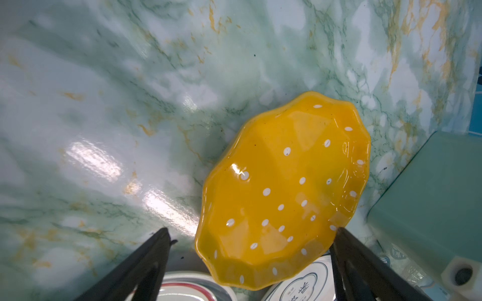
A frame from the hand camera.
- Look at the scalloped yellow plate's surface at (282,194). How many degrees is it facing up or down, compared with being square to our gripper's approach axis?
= Up by 6°
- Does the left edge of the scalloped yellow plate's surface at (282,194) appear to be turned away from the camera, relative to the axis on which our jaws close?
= No
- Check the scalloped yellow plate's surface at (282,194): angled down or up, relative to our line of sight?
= Down
